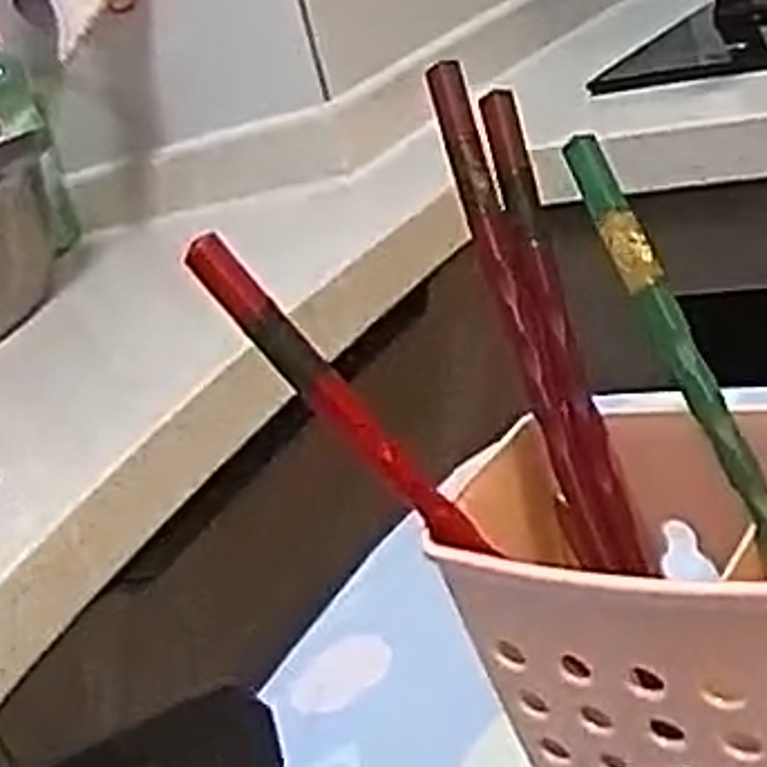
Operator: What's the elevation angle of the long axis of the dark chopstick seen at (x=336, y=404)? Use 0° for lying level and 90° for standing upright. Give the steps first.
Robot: Ends: upper (x=192, y=241); lower (x=489, y=562)
Axis, lower to upper (right, down, forward): [-0.68, -0.70, -0.21]
Up: [-0.36, -0.86, -0.36]
Result: 67°
